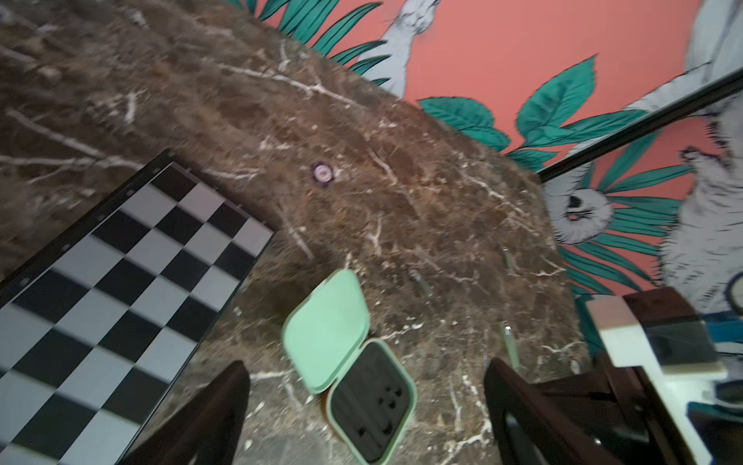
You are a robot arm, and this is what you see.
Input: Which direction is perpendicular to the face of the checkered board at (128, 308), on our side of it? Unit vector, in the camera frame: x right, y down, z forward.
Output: x=0.54, y=-0.32, z=-0.78
